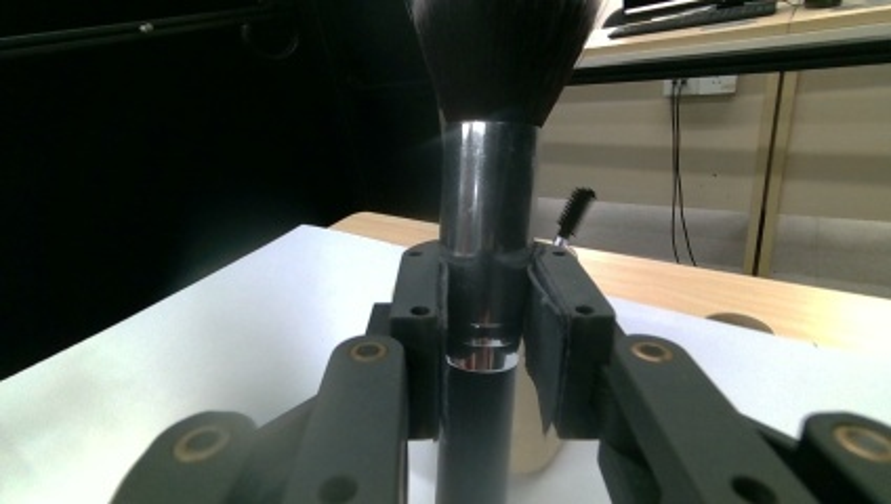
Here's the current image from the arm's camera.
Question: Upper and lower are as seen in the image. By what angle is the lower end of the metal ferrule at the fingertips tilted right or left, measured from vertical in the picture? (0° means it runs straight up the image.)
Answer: Left by 2 degrees

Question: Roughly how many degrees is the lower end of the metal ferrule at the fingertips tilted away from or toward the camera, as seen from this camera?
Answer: Away by 11 degrees

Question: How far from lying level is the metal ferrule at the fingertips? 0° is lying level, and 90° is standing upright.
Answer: 70 degrees

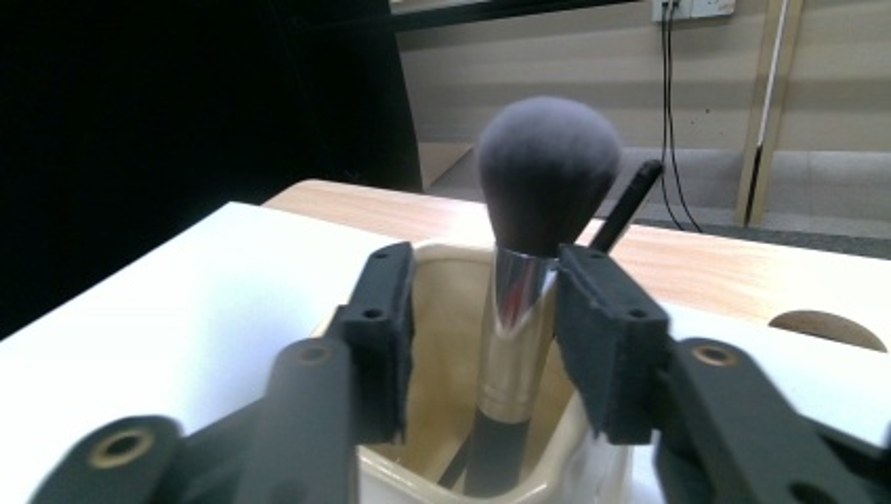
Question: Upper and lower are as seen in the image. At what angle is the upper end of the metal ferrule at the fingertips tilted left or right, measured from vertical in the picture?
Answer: Right by 10 degrees

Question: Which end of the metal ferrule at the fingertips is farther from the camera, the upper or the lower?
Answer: Lower

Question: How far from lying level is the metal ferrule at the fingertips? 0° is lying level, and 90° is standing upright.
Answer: 63 degrees

